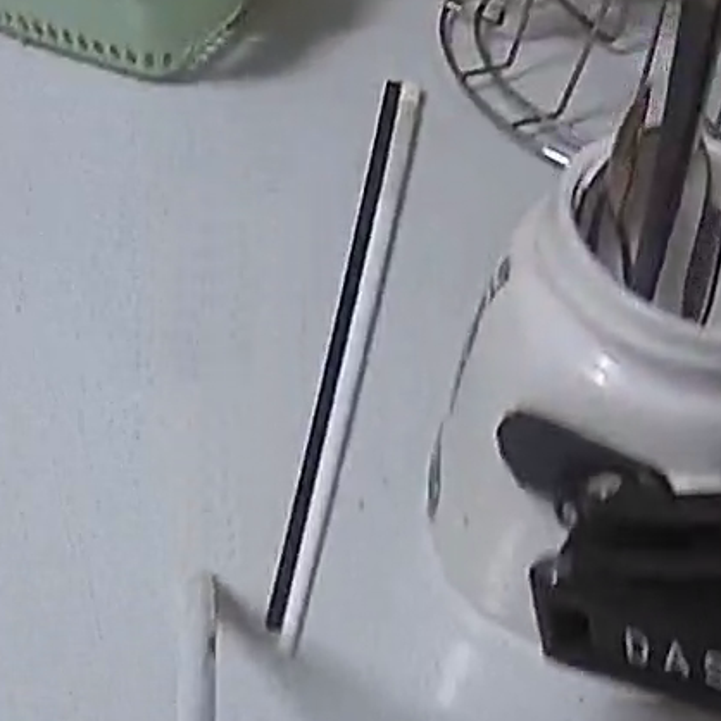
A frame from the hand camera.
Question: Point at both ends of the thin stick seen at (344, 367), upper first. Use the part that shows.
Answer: (407, 84) and (277, 650)

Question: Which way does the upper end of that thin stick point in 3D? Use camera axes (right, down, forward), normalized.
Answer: x=0.16, y=-0.74, z=0.65

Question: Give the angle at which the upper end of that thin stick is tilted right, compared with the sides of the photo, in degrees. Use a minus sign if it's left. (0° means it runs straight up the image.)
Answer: 13

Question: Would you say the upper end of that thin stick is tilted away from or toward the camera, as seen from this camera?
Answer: away

